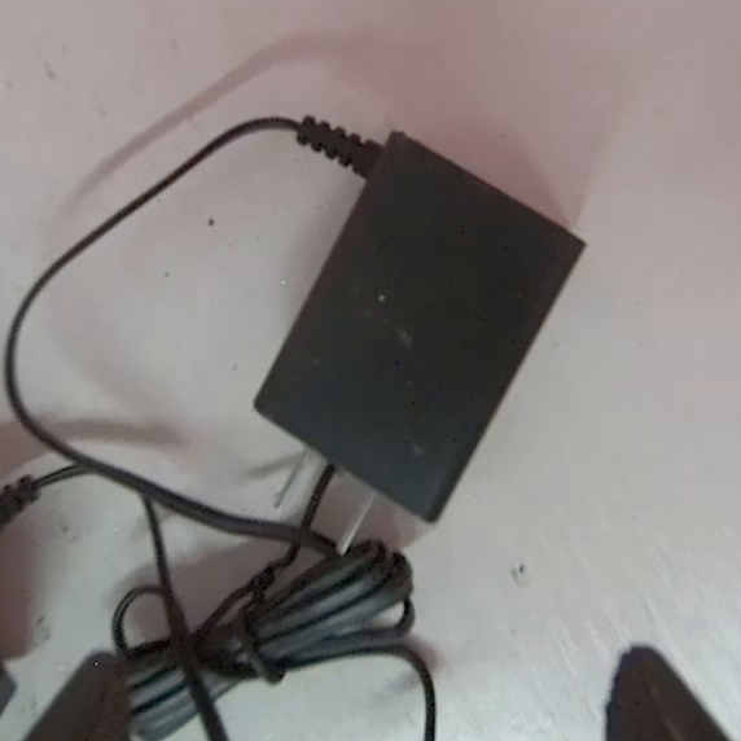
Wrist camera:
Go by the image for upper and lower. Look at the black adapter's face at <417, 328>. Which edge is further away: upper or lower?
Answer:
lower
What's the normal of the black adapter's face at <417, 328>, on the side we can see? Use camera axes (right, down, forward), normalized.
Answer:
[-0.17, 0.19, -0.97]
